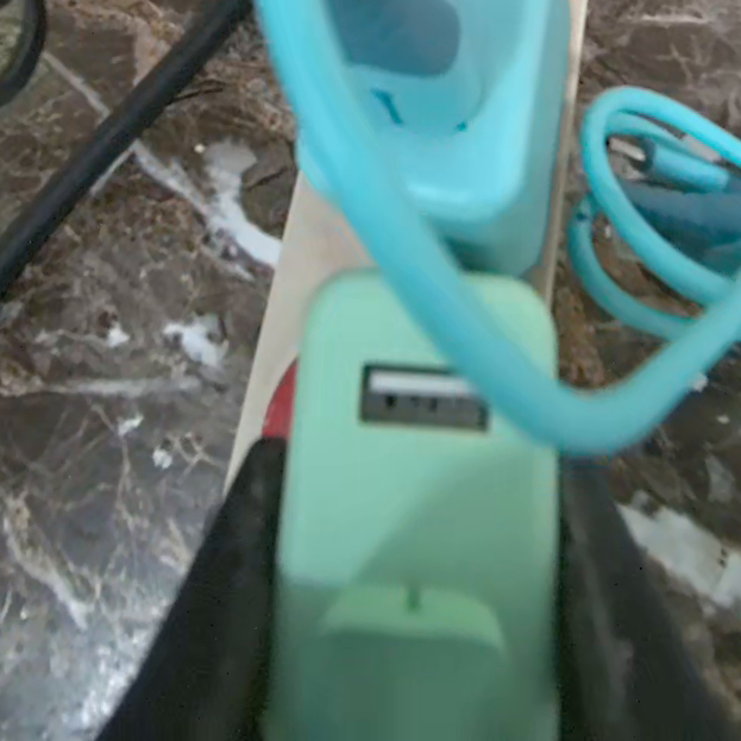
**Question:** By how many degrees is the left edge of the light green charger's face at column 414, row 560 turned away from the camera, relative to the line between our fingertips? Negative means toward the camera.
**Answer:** 0

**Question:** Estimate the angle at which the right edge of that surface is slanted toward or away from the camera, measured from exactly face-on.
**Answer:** 0°

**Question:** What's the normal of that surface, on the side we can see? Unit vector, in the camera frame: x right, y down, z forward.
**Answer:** [-0.06, 0.05, -1.00]

